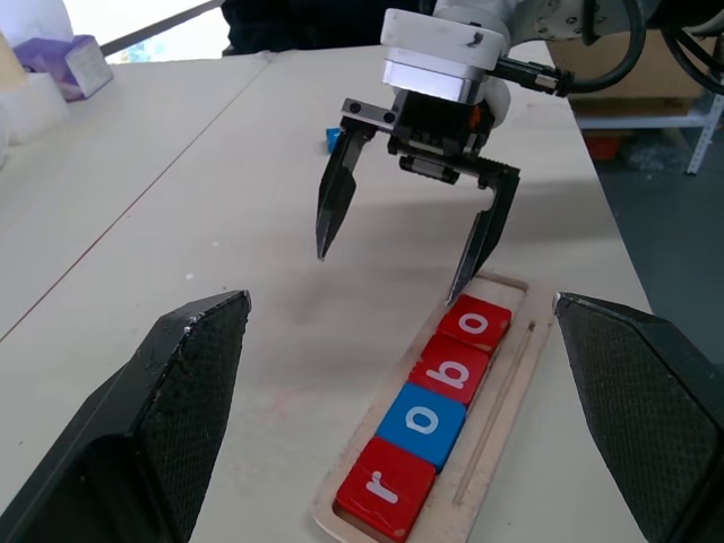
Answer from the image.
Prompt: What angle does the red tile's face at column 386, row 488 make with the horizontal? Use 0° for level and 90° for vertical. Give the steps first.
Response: Normal (right, down, forward): [-0.16, -0.75, -0.64]
Up: [-0.08, -0.75, -0.66]
Result: 5°

